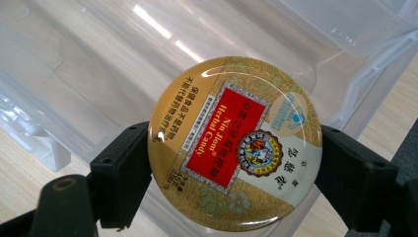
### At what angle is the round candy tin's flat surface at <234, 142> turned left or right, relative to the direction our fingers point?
left by 3 degrees

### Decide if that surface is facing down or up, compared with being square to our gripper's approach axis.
up

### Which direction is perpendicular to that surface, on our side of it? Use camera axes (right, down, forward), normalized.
(-0.04, -0.11, -0.99)

